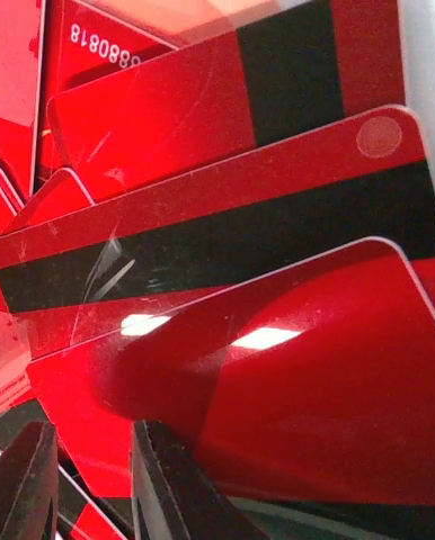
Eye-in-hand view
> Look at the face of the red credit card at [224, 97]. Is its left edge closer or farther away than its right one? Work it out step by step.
Normal (right, down, forward): x=-0.47, y=0.33, z=-0.82
Result: farther away
